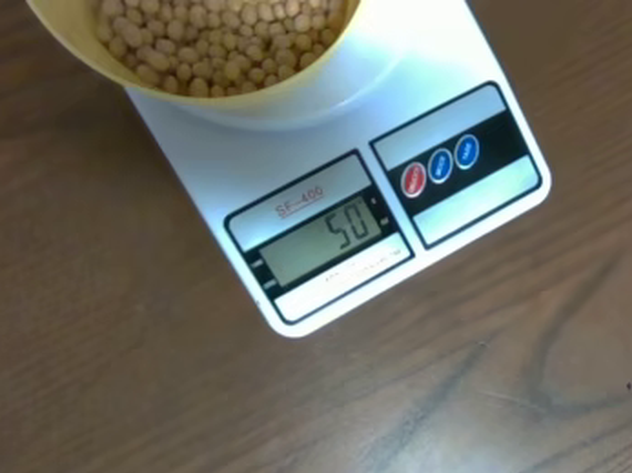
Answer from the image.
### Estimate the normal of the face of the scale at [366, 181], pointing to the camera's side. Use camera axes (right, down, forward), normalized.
[0.01, -0.03, -1.00]

